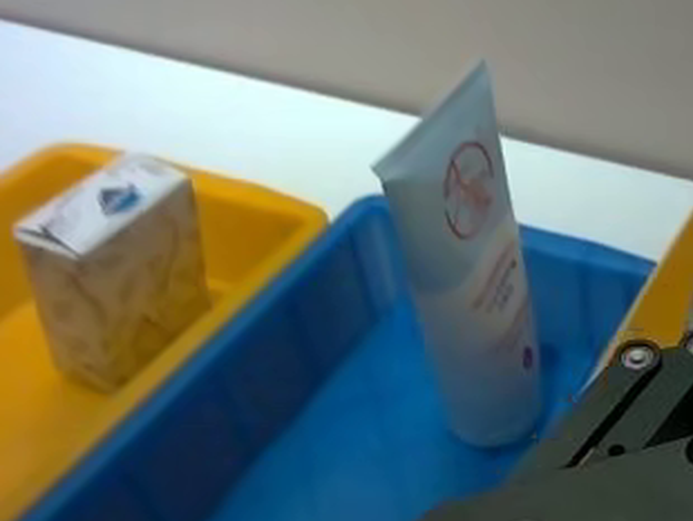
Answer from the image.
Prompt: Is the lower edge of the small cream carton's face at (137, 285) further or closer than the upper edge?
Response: further

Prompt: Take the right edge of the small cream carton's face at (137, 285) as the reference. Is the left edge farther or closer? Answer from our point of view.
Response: closer

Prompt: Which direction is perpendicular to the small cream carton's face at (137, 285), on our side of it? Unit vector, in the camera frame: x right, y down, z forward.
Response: [0.81, 0.43, -0.40]

